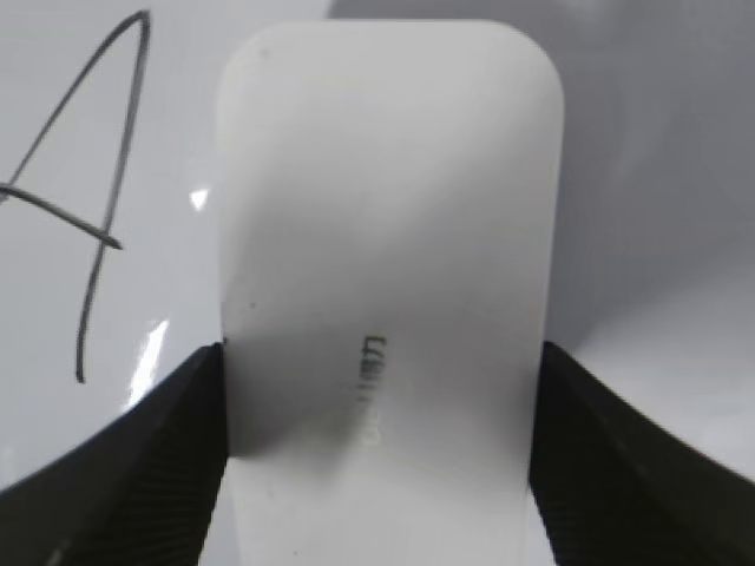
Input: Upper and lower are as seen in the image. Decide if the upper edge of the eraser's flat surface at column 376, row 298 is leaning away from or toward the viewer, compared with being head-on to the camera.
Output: Toward
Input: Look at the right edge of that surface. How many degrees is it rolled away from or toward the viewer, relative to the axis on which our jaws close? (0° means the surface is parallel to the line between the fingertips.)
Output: Toward by 5°
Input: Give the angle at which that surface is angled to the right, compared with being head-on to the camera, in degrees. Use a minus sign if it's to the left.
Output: -4
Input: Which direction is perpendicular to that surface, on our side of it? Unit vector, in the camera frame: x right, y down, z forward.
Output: x=-0.07, y=0.25, z=-0.96
